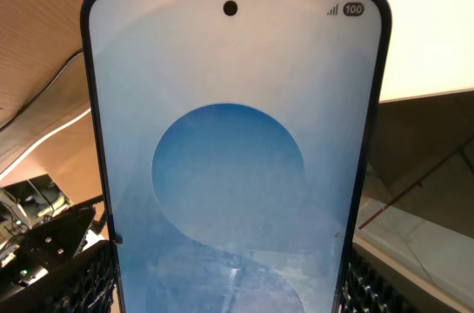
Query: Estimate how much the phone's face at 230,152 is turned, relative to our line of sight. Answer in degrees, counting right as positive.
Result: -2
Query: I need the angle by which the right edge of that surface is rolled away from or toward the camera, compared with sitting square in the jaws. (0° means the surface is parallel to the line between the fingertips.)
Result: 2° toward.
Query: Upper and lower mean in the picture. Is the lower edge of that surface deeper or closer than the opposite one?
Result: Deeper.
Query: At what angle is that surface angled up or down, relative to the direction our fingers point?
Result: 9° up.
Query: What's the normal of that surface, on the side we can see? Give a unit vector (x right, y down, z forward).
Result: [-0.01, 0.29, -0.96]
